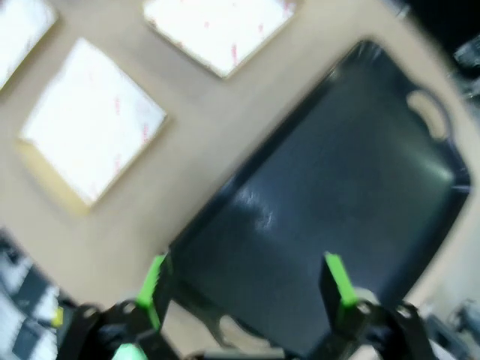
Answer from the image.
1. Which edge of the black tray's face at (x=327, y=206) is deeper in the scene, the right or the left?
the right edge
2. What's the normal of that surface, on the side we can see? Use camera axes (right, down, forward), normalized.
[0.14, 0.06, -0.99]
